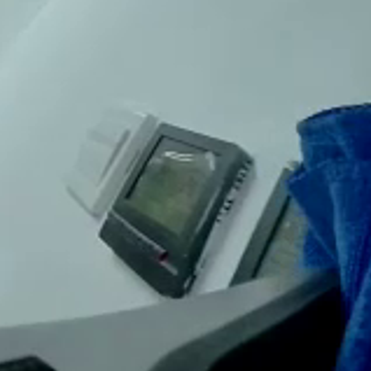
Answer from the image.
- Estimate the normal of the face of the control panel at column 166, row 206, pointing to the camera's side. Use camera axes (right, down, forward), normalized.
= x=-0.71, y=-0.39, z=-0.59
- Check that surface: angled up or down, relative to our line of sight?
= Up
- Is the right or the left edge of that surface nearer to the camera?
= The right edge
